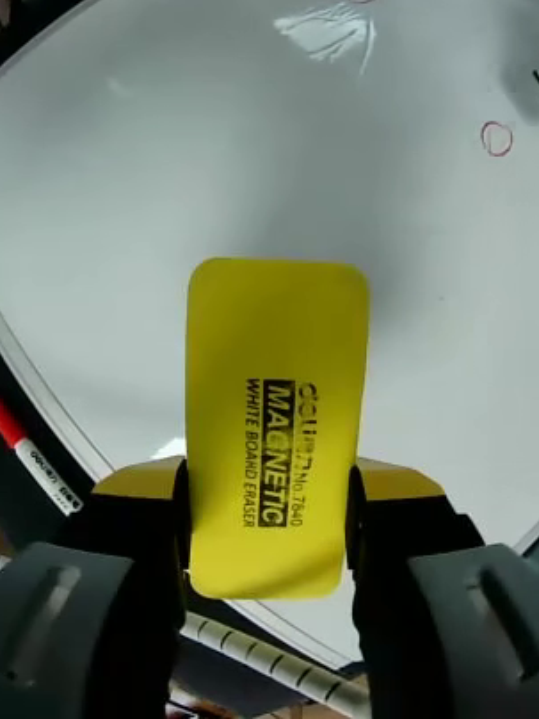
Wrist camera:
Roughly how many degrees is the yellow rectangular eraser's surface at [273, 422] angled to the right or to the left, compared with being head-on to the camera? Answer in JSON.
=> {"direction": "right", "degrees": 5}
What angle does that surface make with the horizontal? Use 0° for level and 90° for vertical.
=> 5 deg.
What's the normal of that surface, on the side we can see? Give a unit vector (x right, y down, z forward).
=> [0.07, 0.04, -1.00]
